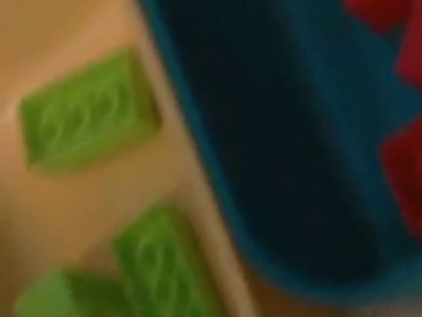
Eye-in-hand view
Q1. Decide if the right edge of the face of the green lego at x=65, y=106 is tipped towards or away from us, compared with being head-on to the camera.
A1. Towards us.

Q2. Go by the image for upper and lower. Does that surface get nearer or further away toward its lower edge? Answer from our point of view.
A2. Nearer.

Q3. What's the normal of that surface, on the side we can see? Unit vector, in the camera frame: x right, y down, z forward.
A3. (-0.72, -0.32, -0.62)

